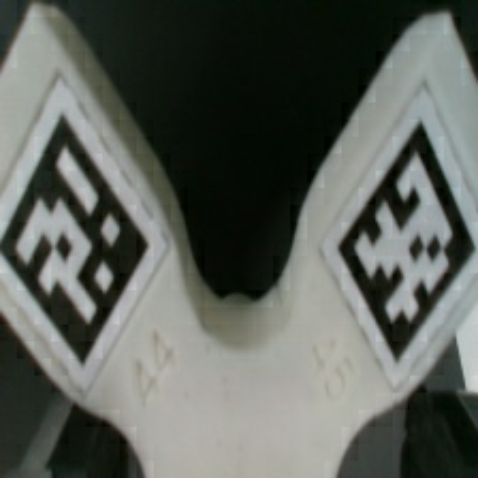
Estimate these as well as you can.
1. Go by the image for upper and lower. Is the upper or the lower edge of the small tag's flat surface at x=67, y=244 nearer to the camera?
Upper.
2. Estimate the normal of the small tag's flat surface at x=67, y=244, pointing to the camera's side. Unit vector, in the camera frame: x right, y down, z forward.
(0.02, 0.26, -0.97)
